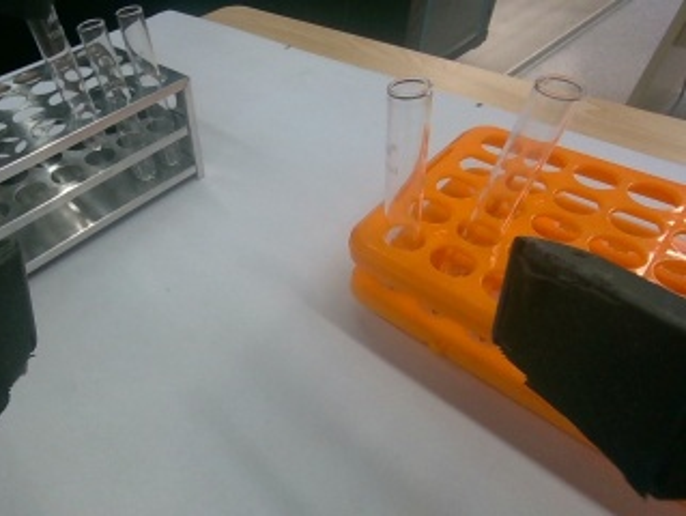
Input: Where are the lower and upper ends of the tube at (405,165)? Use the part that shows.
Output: (402,248) and (408,77)
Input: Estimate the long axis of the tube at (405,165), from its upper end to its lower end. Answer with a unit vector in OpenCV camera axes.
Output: (0.06, 0.67, 0.74)
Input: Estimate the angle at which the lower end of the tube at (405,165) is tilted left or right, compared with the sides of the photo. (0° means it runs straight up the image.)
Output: 2 deg left
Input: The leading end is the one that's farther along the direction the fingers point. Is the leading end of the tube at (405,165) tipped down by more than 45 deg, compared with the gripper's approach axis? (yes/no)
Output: yes
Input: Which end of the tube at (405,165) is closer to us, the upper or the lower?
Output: upper
